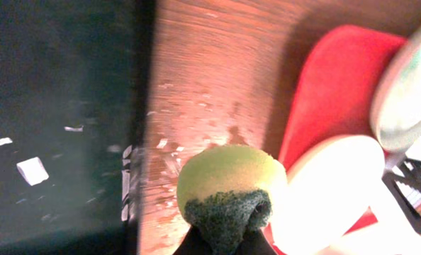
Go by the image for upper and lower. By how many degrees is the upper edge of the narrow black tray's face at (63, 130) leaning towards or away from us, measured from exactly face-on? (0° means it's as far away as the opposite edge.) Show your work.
Normal (right, down, forward): [0.35, 0.39, -0.85]
Result: 24 degrees towards
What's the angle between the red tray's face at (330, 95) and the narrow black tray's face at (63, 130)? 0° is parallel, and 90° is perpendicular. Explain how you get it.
Normal (right, down, forward): [0.35, 0.40, -0.85]
Other normal: [0.35, 0.39, -0.85]
Result: 0 degrees
